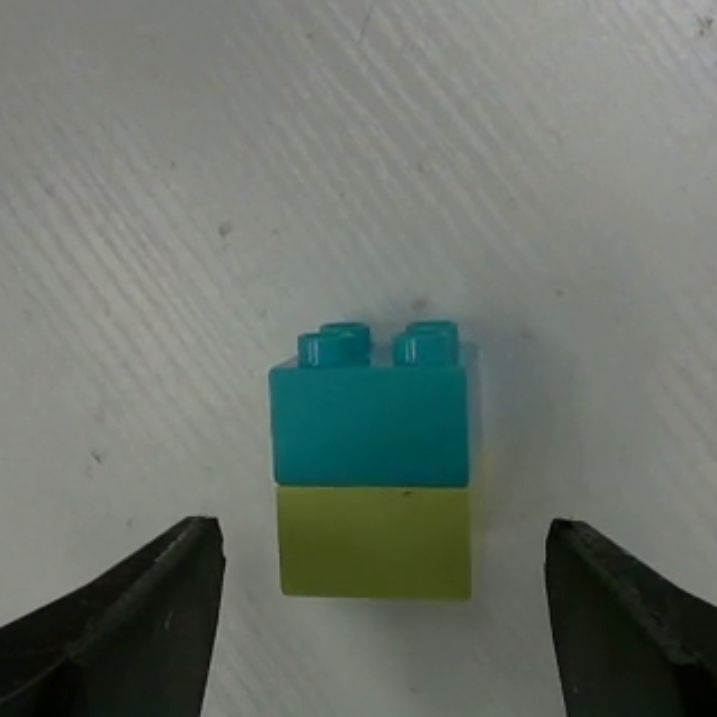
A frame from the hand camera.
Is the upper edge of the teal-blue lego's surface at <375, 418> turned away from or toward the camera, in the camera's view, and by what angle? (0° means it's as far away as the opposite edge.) 9° toward
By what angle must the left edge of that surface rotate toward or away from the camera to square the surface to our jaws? Turn it 9° toward the camera
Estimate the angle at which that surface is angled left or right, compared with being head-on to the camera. 10° left
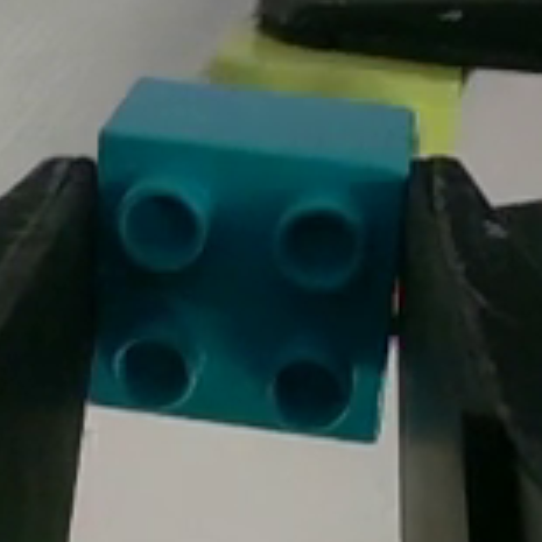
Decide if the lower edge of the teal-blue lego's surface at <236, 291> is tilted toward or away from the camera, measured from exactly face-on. Away
